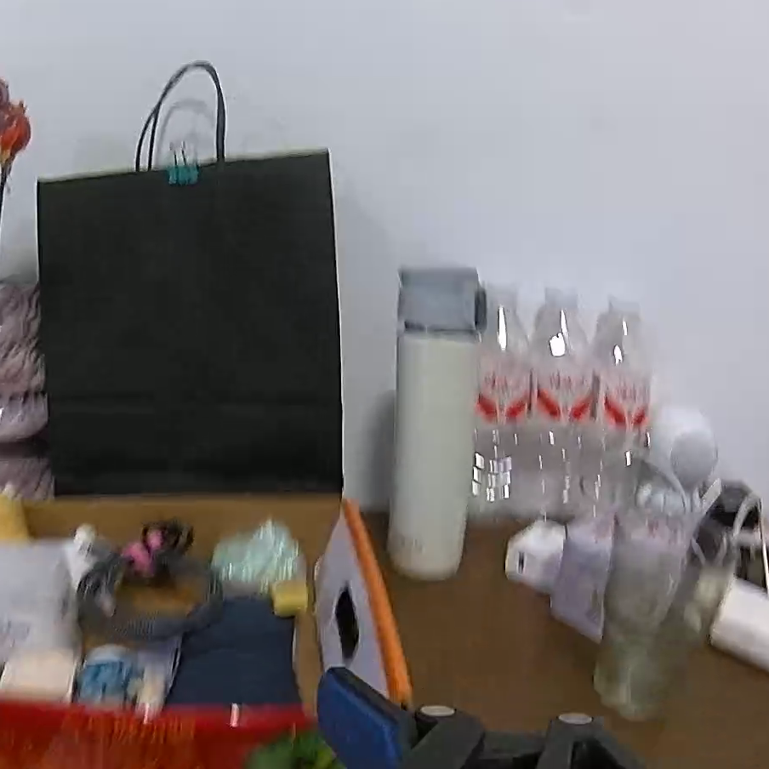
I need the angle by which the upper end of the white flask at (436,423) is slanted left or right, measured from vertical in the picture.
5 degrees right.
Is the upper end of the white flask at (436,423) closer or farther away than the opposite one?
Closer.
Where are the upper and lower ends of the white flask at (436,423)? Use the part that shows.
(442,266) and (418,579)
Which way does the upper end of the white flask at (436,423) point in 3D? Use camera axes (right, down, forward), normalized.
(0.05, -0.98, -0.21)
